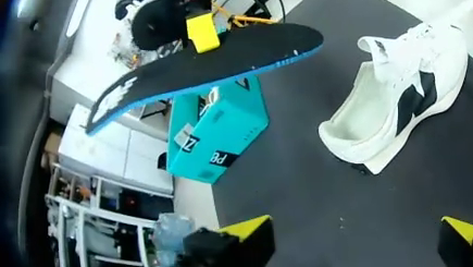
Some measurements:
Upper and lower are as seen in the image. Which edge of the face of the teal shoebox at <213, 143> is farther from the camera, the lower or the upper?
Lower.
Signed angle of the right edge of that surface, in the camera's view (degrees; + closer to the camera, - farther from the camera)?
-9
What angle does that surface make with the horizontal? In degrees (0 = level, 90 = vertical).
89 deg.
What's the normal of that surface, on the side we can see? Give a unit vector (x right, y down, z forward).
[0.17, 0.71, -0.68]
